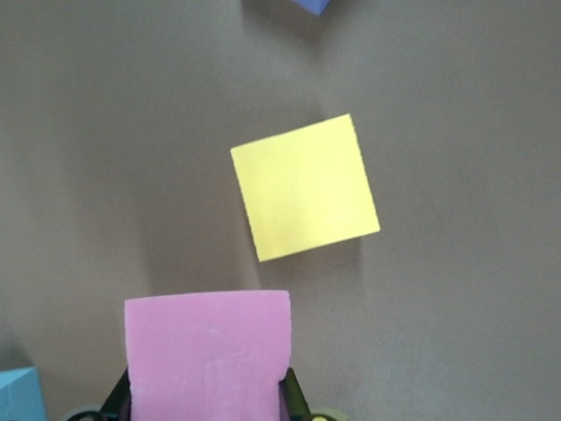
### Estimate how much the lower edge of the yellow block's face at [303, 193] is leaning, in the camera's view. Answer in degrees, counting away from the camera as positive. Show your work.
Normal (right, down, forward): x=-0.03, y=-0.04, z=-1.00
Result: -5

